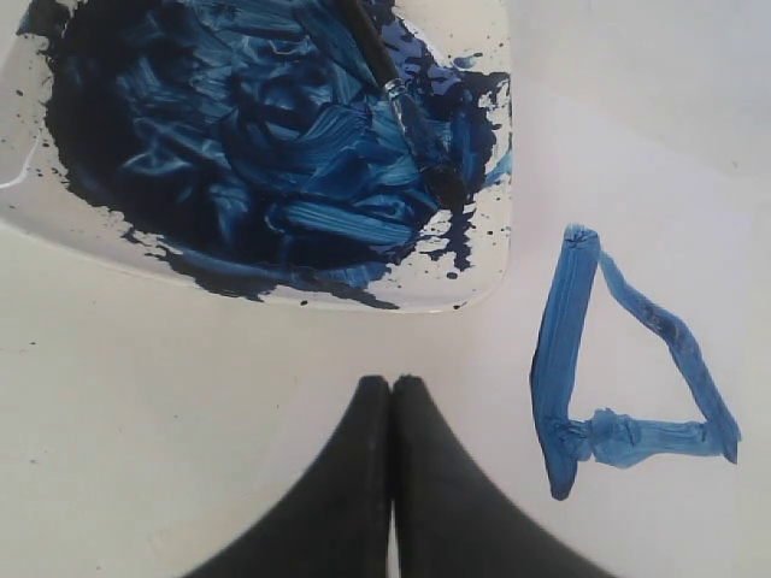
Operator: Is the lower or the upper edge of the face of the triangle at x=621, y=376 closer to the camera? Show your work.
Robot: Normal (right, down, forward): (0.24, -0.40, -0.89)
Result: the lower edge
